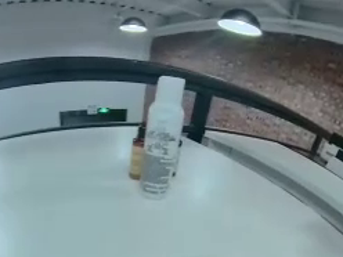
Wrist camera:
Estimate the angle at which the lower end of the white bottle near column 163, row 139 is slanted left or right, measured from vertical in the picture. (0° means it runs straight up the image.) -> Left by 10°.
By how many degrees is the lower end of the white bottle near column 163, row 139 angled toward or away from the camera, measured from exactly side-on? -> Away from the camera by 7°.
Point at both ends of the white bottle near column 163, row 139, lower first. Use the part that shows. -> column 152, row 197 and column 173, row 77
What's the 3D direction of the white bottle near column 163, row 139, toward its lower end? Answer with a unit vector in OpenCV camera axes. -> (-0.18, 0.98, 0.07)
